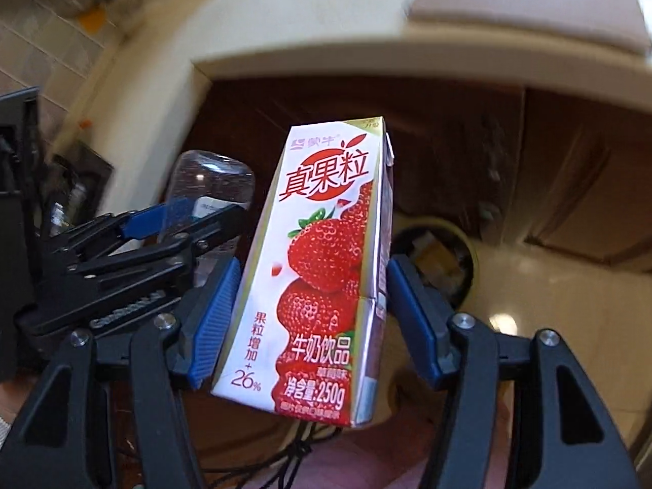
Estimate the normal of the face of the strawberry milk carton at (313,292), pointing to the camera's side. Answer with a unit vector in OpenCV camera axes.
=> [-0.29, -0.40, -0.87]
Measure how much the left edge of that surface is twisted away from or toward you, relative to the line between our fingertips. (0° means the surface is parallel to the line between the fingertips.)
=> 19° away.
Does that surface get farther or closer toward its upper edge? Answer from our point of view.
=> Farther.
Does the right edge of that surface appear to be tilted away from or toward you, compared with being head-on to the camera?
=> Toward.
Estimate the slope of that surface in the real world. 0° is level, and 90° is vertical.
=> 18°.
